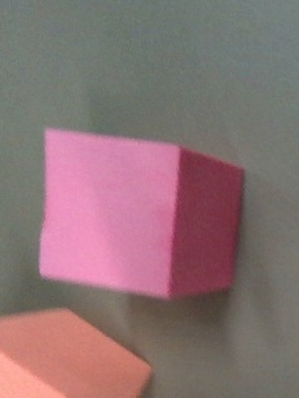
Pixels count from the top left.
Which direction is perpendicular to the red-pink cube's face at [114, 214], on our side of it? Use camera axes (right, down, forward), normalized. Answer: x=-0.55, y=-0.05, z=-0.84
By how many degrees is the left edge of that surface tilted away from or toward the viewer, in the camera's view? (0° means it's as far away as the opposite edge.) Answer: 36° away from the viewer
